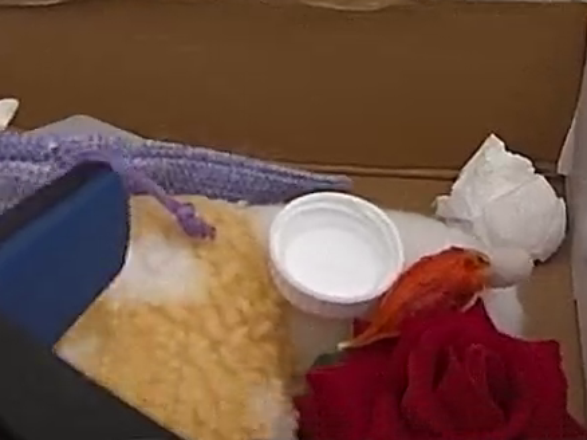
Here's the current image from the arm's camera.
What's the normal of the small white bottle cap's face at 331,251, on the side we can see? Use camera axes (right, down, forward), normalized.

(0.14, -0.57, -0.81)

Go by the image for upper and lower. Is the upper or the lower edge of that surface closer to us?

the lower edge

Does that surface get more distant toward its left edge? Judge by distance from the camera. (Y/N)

N

